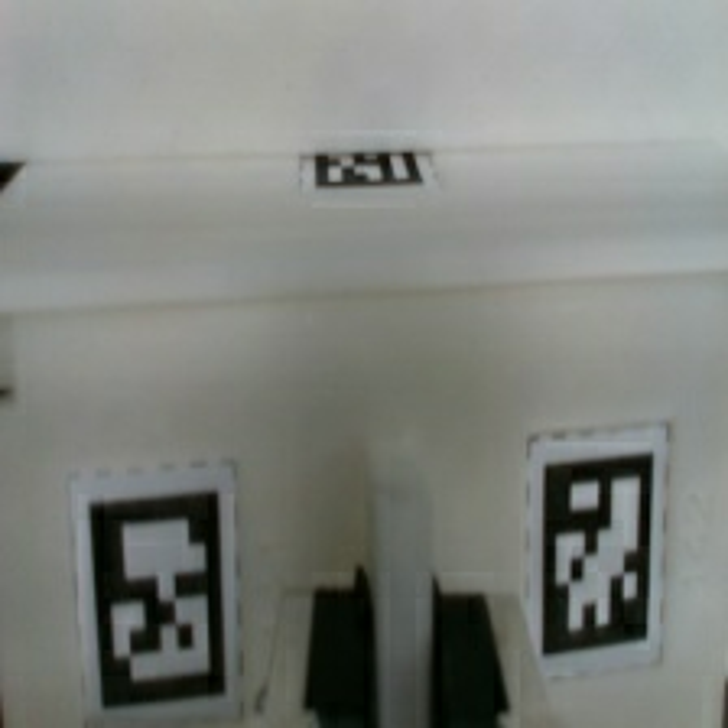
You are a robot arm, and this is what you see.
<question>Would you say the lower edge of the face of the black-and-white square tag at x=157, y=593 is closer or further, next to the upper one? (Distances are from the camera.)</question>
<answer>further</answer>
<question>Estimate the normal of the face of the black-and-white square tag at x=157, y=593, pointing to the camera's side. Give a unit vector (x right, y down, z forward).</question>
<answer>x=0.12, y=0.44, z=-0.89</answer>
